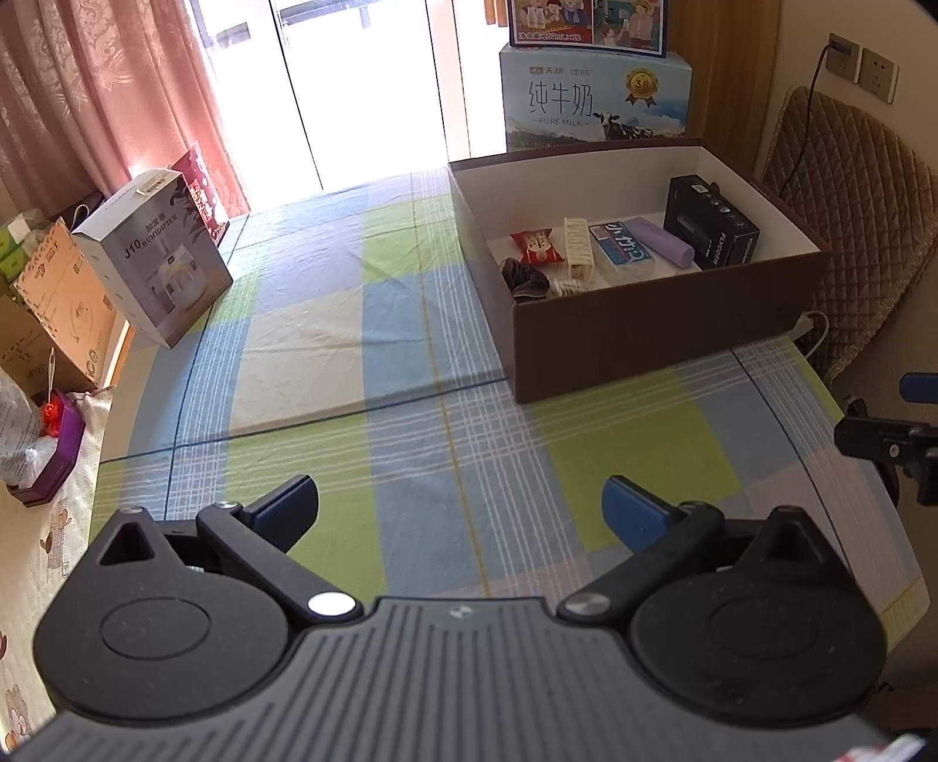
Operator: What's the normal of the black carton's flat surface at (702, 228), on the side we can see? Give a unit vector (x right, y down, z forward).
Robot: (-0.96, 0.25, -0.07)
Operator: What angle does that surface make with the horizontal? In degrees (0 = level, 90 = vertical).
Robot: 89 degrees
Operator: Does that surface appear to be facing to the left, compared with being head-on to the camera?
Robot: yes
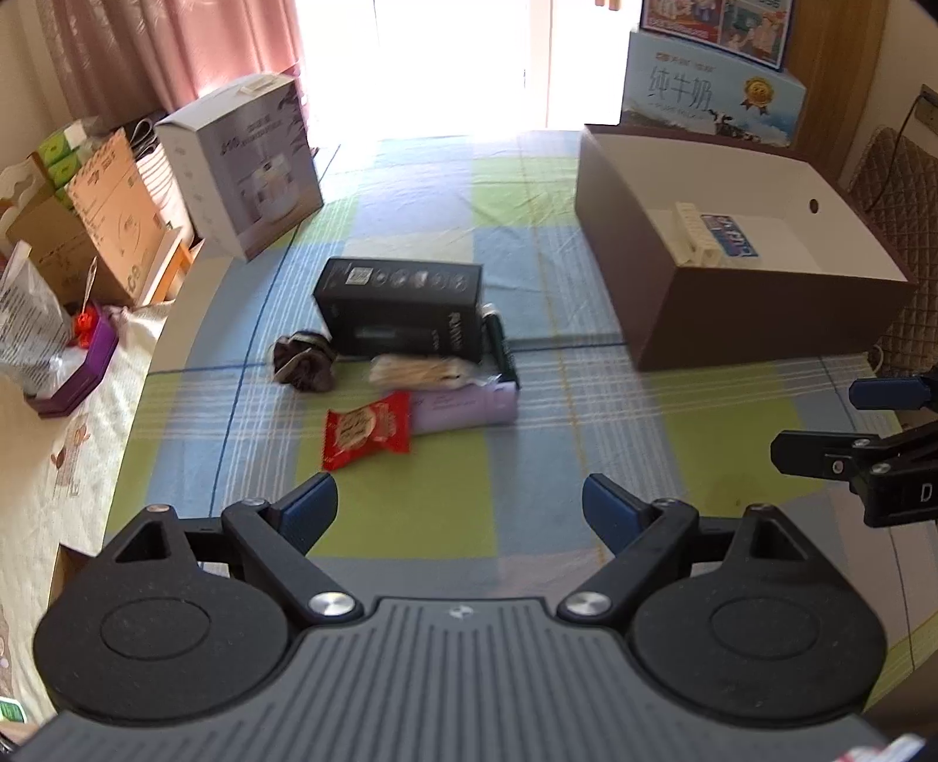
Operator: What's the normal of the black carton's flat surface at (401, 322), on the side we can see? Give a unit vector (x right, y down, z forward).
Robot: (-0.16, 0.80, -0.58)
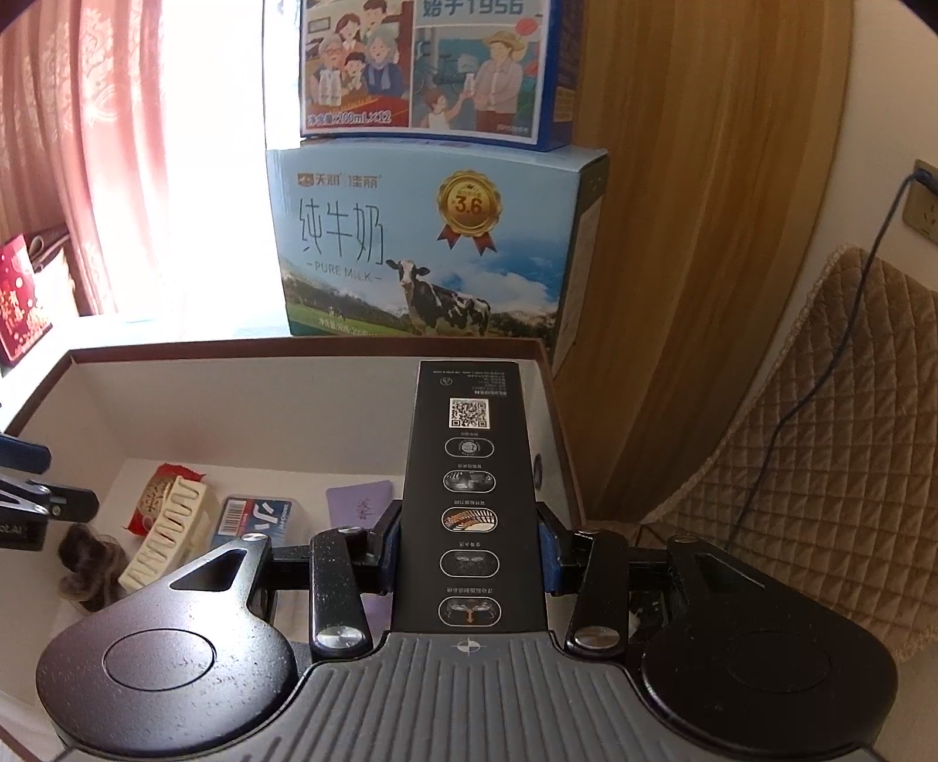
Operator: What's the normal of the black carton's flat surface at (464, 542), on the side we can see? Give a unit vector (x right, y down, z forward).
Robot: (0.01, -0.82, -0.58)
